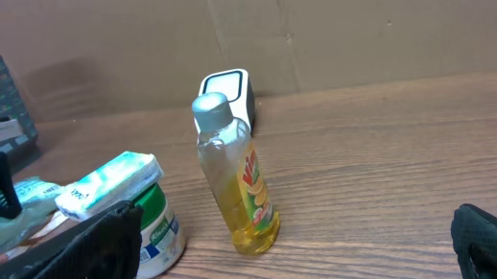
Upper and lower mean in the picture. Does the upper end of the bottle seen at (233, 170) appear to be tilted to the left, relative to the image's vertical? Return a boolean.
true
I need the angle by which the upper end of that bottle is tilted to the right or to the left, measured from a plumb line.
1° right
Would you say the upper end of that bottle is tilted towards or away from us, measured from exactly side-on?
towards
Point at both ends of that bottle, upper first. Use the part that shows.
(205, 93) and (262, 252)
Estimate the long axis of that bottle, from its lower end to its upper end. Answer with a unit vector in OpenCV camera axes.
[-0.28, -0.87, -0.41]
